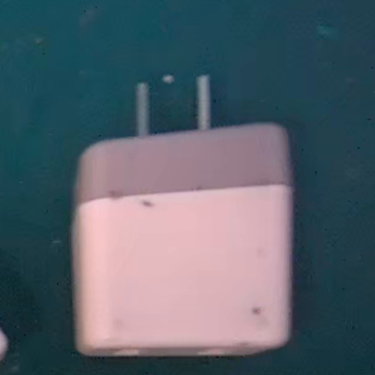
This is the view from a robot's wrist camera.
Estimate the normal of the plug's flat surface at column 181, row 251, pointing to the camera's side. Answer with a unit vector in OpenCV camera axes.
x=0.18, y=-0.26, z=-0.95

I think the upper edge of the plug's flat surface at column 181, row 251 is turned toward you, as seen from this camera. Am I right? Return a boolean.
false

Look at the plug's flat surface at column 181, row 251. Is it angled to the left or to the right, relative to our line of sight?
right

